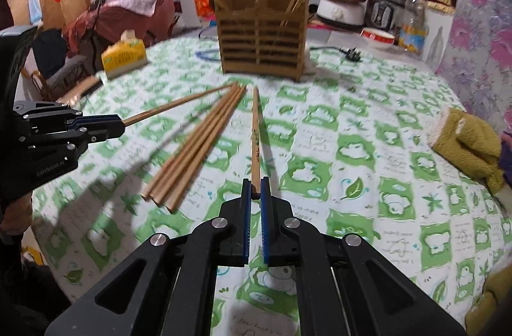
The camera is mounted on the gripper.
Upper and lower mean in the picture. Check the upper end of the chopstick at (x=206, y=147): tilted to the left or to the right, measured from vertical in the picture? To the right.
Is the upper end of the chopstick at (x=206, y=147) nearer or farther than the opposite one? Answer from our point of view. Farther.
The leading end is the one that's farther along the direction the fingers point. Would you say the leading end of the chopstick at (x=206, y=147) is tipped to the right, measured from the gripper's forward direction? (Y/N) Y
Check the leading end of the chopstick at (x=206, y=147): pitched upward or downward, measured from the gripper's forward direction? Upward.
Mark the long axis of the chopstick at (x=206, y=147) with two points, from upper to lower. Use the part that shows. (x=246, y=86) and (x=168, y=210)
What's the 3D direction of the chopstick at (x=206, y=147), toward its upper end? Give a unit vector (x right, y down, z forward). x=0.27, y=-0.75, z=0.61
